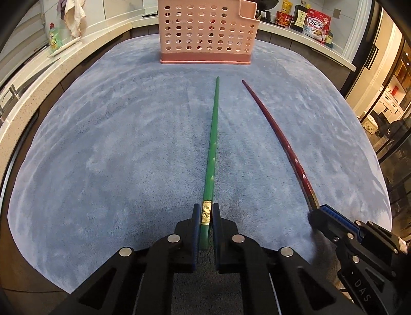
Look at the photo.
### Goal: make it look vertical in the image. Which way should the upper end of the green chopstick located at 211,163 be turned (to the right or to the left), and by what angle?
turn it 5 deg to the left

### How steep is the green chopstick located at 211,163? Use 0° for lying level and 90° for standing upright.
0 deg

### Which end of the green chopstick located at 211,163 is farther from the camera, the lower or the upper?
the upper end

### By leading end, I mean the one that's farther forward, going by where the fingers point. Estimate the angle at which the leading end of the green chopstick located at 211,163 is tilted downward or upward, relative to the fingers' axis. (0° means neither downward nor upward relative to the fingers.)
45 deg upward

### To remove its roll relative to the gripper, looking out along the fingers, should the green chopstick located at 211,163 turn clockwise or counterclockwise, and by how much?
turn it 7 deg counterclockwise

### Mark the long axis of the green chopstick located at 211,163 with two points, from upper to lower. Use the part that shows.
217,76 and 203,250

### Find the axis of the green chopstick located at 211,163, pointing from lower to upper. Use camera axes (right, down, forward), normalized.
x=0.09, y=-0.84, z=0.54

